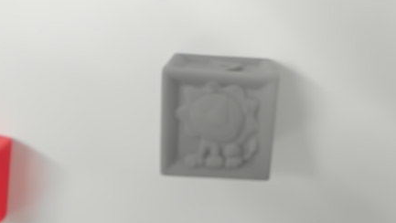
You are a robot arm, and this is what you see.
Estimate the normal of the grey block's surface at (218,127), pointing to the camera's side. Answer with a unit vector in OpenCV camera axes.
(-0.05, 0.21, -0.98)
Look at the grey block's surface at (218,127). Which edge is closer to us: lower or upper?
upper
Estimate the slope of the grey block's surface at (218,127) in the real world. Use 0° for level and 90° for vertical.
2 deg
